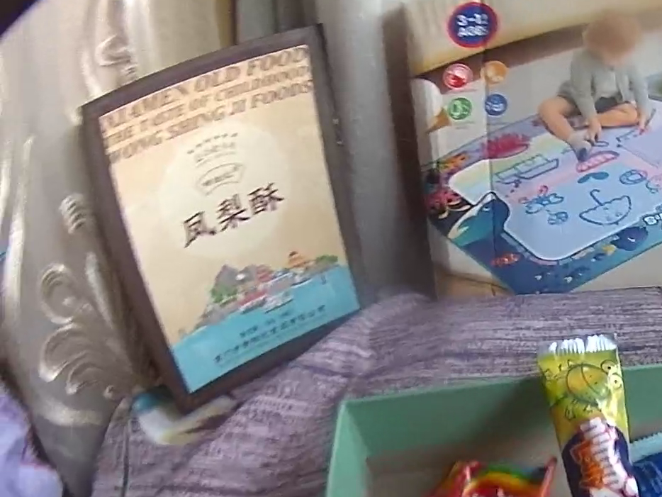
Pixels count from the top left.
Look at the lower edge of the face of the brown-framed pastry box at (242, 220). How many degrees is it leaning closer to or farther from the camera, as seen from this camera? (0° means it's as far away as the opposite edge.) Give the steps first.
Normal (right, down, forward): [0.30, 0.15, -0.94]
Result: farther from the camera by 5 deg

